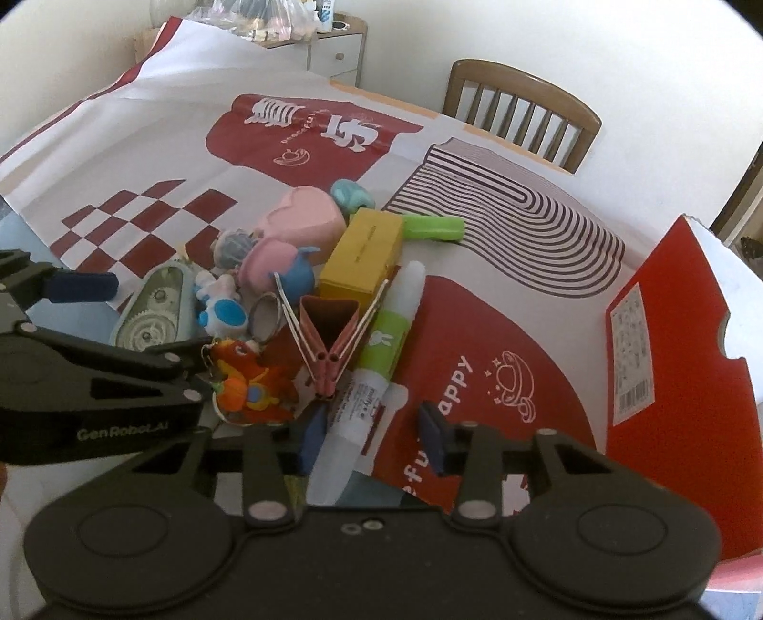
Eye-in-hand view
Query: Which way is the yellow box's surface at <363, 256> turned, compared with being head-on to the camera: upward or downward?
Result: upward
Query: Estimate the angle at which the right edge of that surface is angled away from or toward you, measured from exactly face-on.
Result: away from me by 5 degrees
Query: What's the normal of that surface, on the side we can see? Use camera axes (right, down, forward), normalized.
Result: [0.10, -0.62, -0.78]
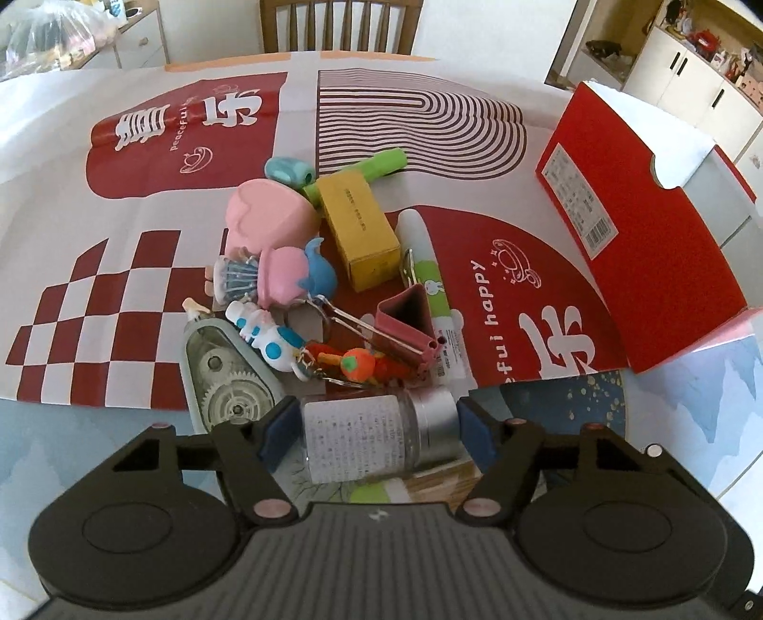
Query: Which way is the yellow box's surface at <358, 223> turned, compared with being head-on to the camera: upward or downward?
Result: upward
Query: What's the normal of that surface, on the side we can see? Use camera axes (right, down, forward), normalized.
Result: [0.03, -0.44, -0.90]
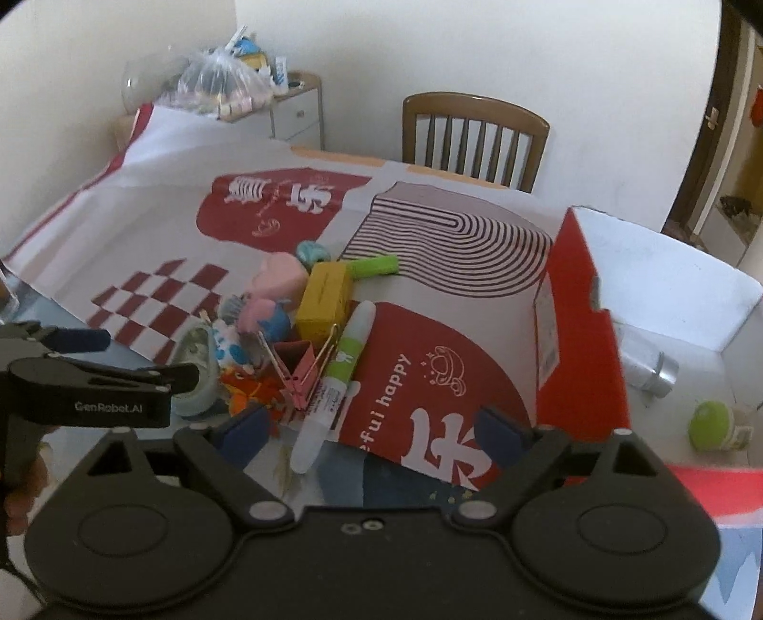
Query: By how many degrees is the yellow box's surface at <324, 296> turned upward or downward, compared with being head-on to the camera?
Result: upward by 47 degrees
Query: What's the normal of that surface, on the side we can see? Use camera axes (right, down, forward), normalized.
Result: [-0.03, -0.70, -0.71]
